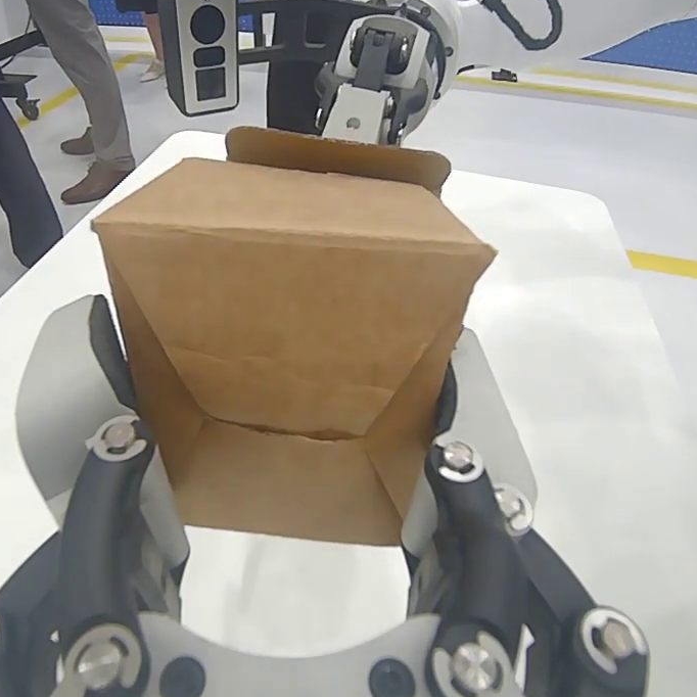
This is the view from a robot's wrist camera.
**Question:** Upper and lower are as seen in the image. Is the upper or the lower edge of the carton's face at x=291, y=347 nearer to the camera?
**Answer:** upper

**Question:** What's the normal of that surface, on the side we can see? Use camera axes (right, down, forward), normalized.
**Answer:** (0.05, 0.60, -0.79)

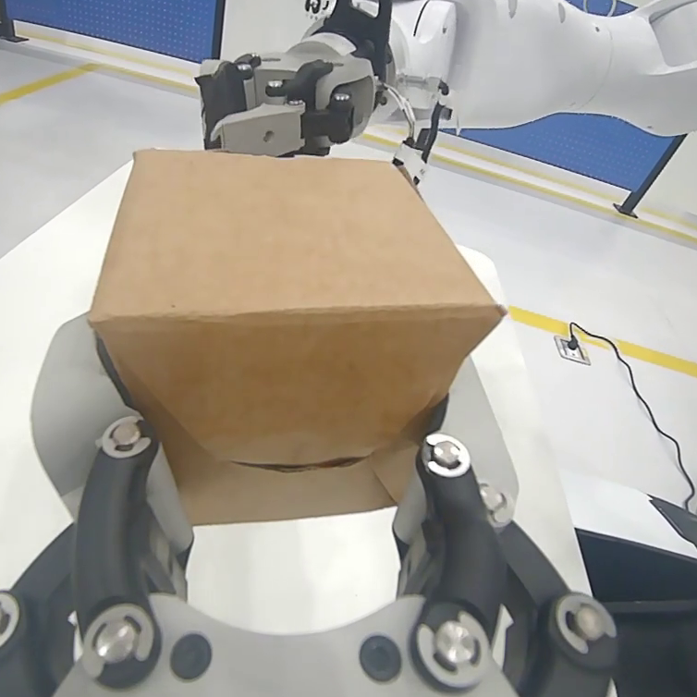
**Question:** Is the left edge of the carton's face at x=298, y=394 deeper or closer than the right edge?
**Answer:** closer

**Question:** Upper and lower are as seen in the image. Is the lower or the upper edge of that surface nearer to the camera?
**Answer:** upper

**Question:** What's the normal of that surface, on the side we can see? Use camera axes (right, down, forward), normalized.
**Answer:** (0.21, 0.66, -0.72)

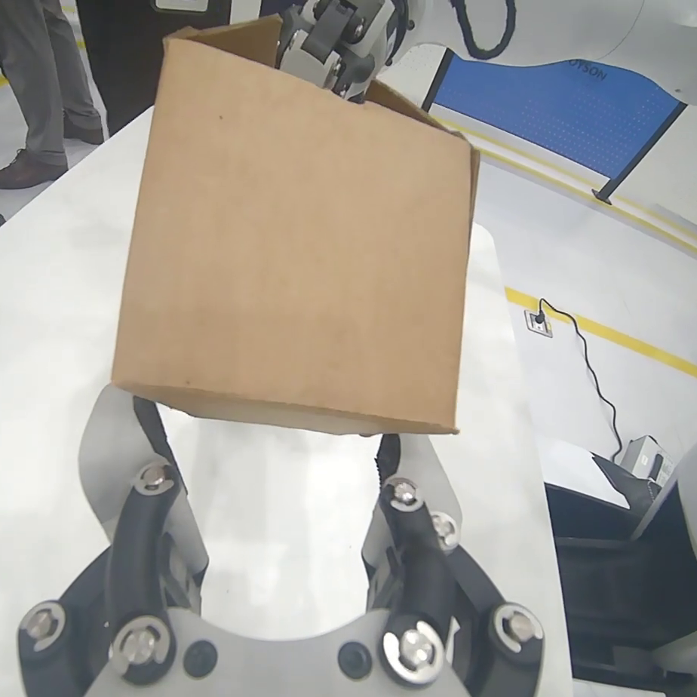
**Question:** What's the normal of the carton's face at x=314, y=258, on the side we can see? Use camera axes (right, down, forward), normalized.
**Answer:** (0.32, -0.23, -0.92)

